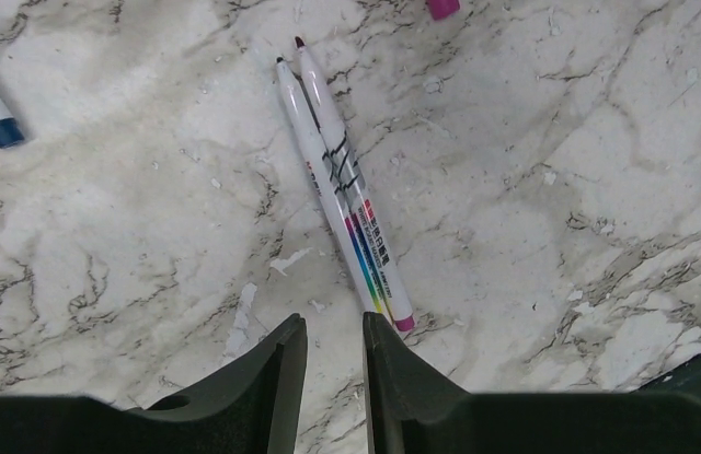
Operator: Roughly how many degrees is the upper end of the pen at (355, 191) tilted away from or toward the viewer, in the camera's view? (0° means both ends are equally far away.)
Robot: Toward by 11 deg.
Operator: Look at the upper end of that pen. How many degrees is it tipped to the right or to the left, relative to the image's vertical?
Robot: Left by 21 deg.
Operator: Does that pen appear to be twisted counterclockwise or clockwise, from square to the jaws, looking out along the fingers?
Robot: CCW.
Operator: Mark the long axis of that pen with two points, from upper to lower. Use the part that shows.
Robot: (296, 37) and (409, 330)
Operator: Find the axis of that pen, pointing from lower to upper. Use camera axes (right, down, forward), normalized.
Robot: x=-0.36, y=-0.90, z=-0.25
